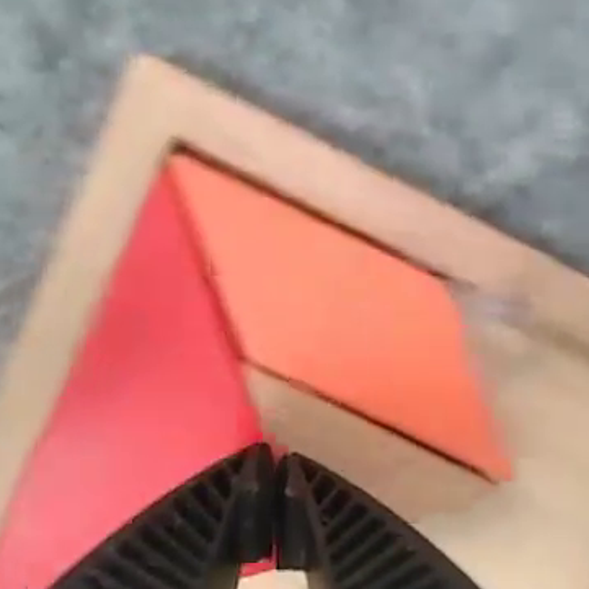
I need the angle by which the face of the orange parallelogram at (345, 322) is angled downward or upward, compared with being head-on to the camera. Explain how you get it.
Normal (right, down, forward): x=-0.03, y=0.10, z=-0.99
Result: downward by 8°
